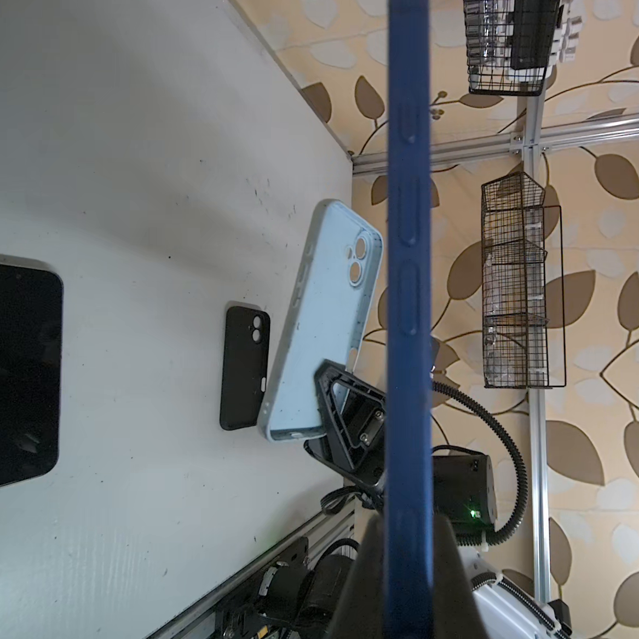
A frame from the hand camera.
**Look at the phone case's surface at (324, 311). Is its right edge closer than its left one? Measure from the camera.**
No

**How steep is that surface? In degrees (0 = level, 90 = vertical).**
21 deg

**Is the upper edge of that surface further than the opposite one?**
No

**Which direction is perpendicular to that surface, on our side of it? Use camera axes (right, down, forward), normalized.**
x=0.68, y=0.21, z=-0.70

